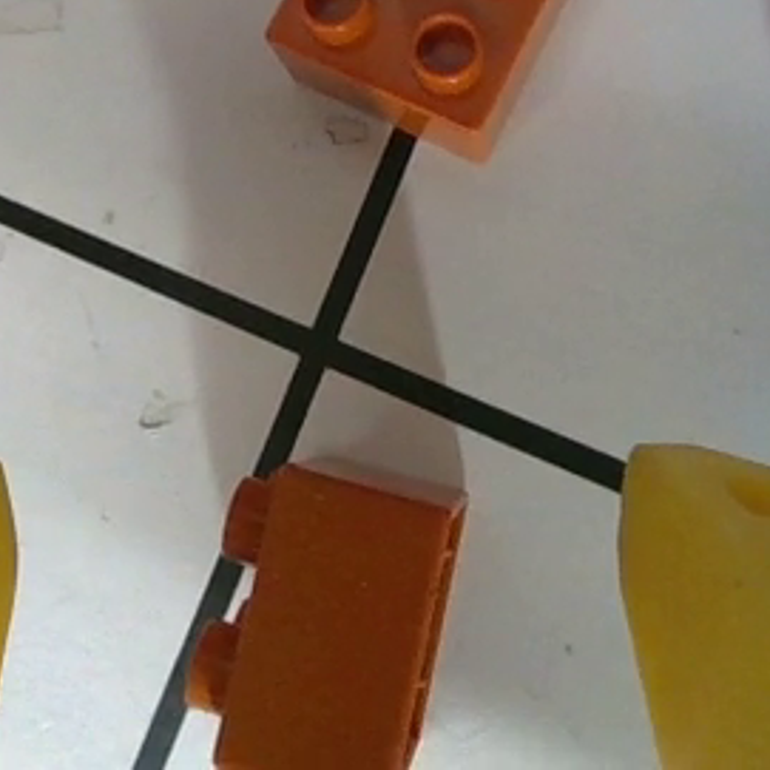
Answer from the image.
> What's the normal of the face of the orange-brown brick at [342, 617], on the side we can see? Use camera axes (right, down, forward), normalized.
(-0.09, 0.00, -1.00)
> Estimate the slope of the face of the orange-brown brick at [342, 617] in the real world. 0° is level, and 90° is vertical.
3 degrees.
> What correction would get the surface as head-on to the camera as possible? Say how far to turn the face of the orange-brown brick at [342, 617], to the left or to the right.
Turn it to the right by 7 degrees.
